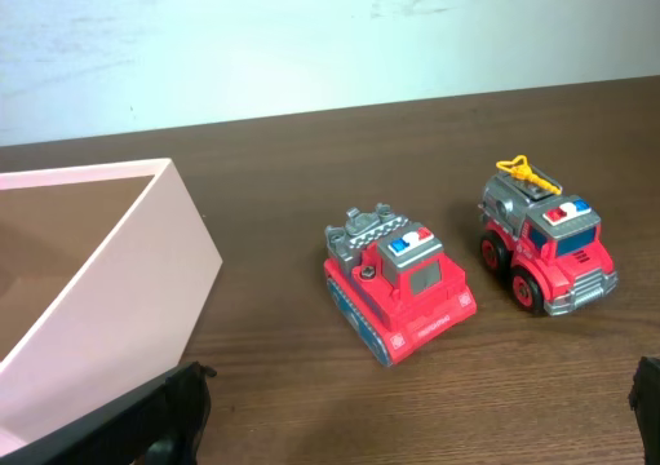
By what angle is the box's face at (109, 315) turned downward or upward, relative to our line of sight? up by 2°
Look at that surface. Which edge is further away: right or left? right
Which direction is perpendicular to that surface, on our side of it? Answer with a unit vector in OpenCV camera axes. [0.98, -0.07, -0.18]
